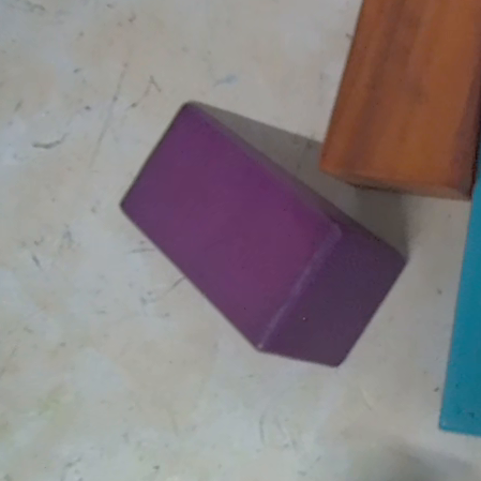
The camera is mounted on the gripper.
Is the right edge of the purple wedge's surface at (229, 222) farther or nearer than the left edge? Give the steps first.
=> Normal (right, down, forward): (-0.68, -0.18, -0.71)
Result: nearer
